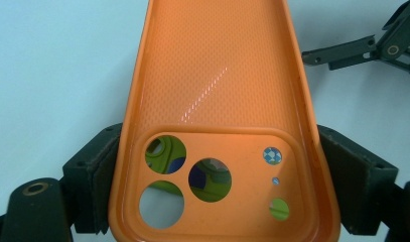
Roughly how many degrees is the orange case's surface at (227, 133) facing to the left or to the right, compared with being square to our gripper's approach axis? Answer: Right by 2 degrees
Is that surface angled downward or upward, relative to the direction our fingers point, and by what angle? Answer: Up by 44 degrees
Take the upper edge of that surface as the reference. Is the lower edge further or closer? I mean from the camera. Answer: Closer
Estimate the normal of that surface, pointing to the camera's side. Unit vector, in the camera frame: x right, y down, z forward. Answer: [0.05, -0.44, -0.89]
